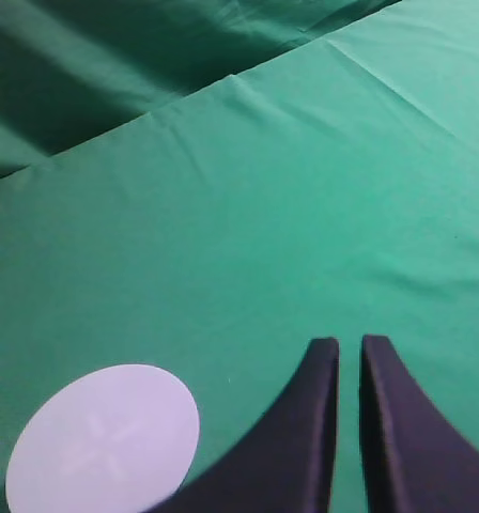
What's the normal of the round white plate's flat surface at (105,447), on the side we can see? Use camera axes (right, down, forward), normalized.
[-0.24, -0.66, -0.71]
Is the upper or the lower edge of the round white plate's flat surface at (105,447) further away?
upper
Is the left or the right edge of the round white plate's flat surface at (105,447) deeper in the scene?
left
